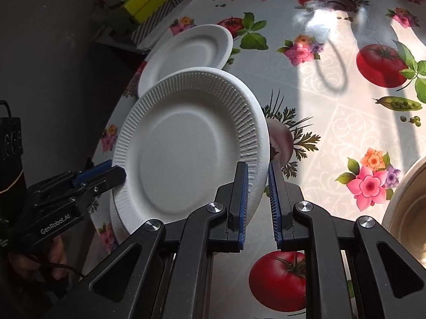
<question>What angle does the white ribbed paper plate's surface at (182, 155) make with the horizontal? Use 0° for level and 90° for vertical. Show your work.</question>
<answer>Normal (right, down, forward): x=-0.50, y=-0.20, z=-0.84
Up: x=-0.48, y=-0.27, z=-0.84
Result: 4°.</answer>
